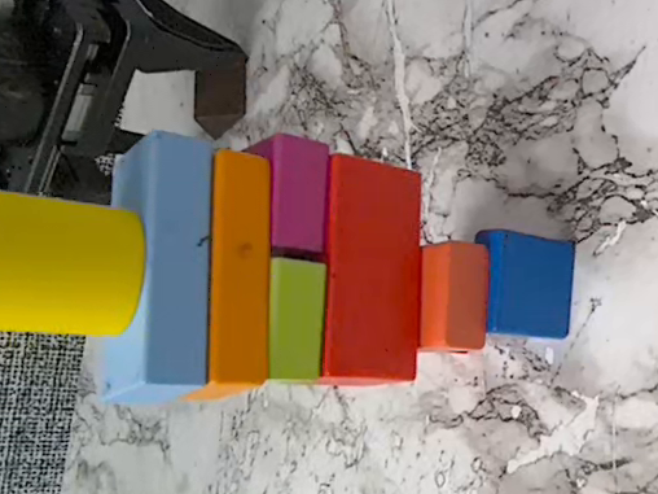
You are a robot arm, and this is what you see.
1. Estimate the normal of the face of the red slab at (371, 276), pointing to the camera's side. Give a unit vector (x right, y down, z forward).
(0.45, -0.15, -0.88)
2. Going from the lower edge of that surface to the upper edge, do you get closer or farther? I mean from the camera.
farther
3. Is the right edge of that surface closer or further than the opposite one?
further
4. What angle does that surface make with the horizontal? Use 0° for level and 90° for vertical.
88°
